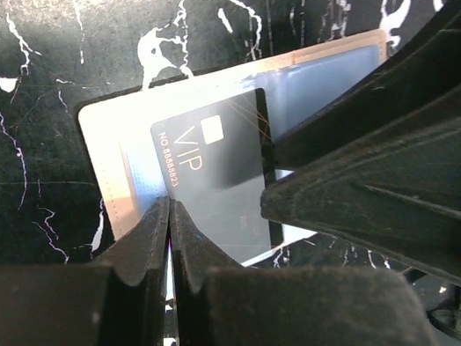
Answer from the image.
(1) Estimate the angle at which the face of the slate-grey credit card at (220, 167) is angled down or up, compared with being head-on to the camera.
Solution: down by 12 deg
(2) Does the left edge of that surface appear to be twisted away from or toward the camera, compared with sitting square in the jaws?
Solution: toward the camera
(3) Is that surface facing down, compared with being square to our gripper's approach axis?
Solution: no
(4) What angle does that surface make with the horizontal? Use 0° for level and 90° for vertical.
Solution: 7 deg
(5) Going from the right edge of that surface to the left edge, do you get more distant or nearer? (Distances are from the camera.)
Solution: nearer
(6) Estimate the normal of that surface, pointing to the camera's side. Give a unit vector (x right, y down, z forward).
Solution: (0.47, 0.20, -0.86)
